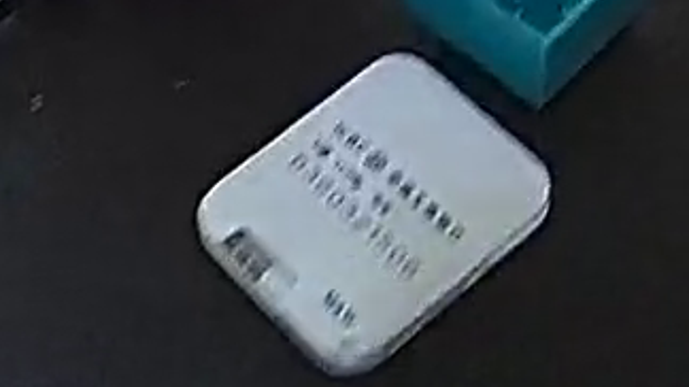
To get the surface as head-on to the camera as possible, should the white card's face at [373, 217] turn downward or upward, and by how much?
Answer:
Turn it down by 27°.
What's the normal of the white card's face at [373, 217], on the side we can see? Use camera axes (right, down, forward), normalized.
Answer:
[-0.05, -0.47, -0.88]
